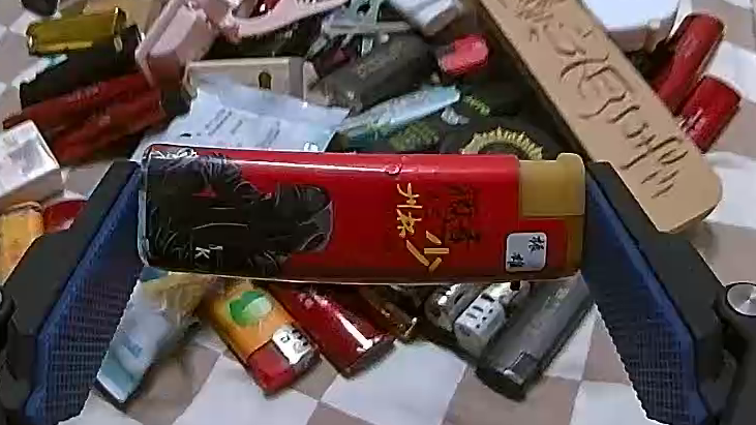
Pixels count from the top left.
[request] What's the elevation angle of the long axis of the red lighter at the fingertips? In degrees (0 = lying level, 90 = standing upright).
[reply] 7 degrees.
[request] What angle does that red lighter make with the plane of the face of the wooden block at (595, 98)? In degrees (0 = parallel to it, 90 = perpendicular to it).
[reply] 4 degrees.
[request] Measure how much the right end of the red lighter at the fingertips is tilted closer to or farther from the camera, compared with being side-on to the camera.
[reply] 2 degrees farther.
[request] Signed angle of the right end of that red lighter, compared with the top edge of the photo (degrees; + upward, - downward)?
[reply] -2
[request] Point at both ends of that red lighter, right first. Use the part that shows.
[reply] (585, 217) and (139, 204)
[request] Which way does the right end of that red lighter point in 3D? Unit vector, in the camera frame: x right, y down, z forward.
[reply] x=1.00, y=0.03, z=0.05
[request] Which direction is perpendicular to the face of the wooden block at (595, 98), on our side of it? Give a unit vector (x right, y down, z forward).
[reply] x=-0.02, y=-0.50, z=-0.86
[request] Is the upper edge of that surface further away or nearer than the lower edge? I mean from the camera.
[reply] Further away.
